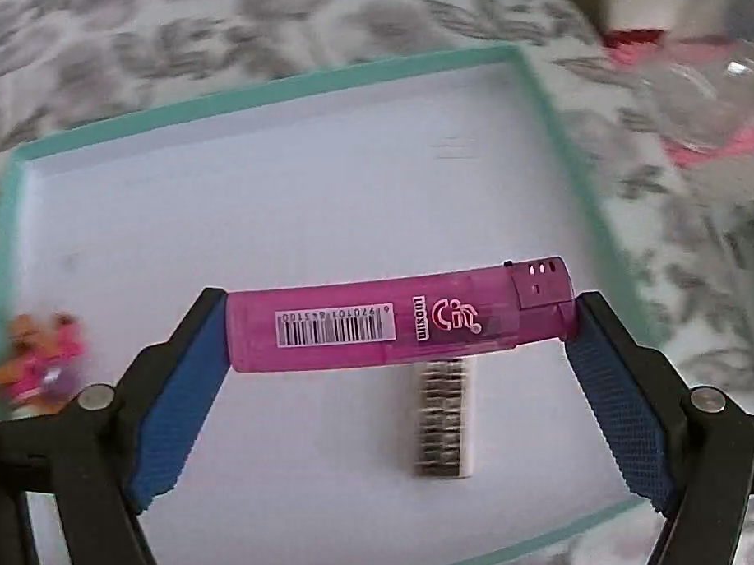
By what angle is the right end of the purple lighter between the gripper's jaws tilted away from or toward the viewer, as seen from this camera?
0 degrees
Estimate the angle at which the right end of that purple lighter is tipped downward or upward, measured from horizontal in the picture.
up by 7 degrees
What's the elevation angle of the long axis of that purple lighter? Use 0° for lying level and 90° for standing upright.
3 degrees
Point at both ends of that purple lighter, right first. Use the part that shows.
(574, 294) and (227, 336)
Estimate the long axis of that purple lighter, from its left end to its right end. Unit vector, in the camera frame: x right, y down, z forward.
[0.99, -0.12, -0.04]
